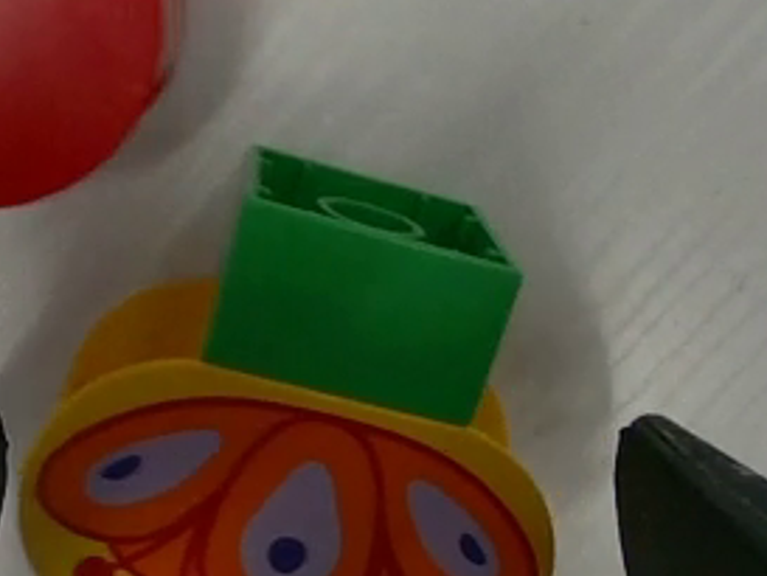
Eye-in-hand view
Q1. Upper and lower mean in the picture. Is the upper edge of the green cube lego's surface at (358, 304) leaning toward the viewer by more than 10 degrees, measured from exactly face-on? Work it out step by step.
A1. Normal (right, down, forward): [0.09, 0.30, -0.95]
Result: yes

